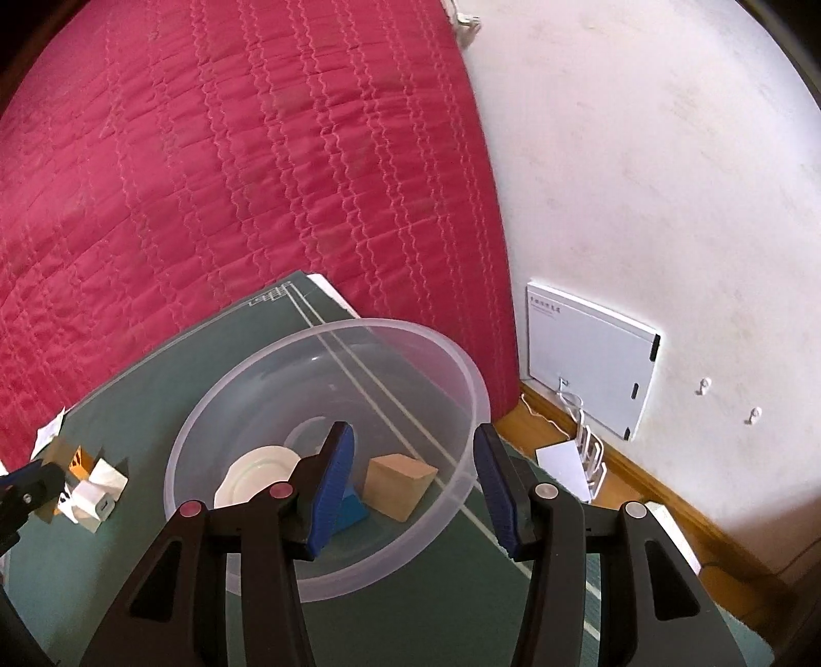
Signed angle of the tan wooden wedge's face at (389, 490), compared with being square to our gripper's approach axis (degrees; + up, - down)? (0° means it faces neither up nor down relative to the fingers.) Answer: 21
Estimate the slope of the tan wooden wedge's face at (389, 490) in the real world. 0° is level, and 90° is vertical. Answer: 48°
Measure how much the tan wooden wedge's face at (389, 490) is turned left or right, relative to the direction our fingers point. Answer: 27° left
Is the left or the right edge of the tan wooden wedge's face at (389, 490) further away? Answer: left
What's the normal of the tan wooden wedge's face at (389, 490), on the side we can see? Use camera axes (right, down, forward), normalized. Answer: (-0.43, -0.14, -0.89)
